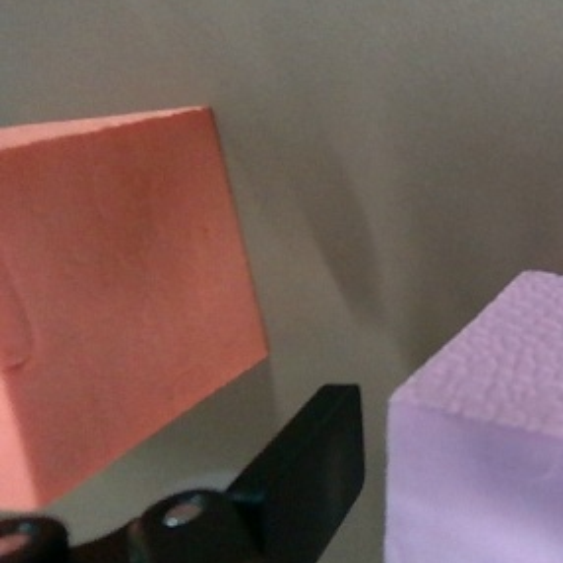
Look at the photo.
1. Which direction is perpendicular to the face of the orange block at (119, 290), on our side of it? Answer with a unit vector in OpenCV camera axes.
[0.78, -0.03, -0.62]
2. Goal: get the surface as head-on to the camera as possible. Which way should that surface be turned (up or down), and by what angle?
Turn it 1 degree down.
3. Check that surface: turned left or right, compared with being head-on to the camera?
Right.
